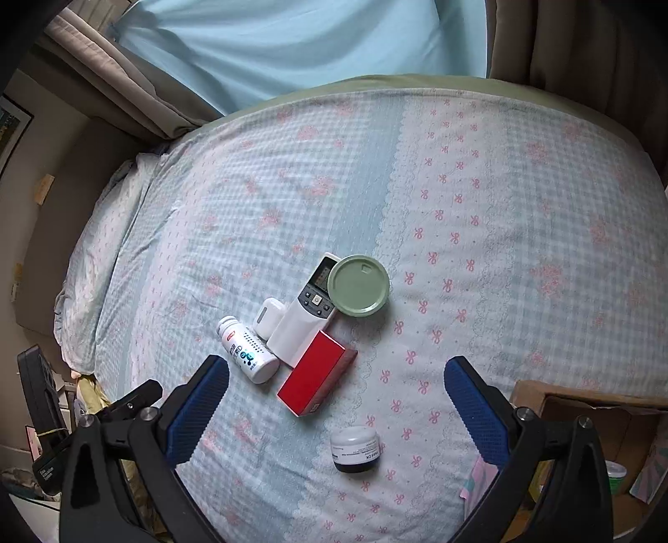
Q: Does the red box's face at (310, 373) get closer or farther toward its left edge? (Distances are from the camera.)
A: farther
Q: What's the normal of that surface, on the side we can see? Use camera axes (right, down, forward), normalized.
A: [-0.38, -0.31, -0.87]
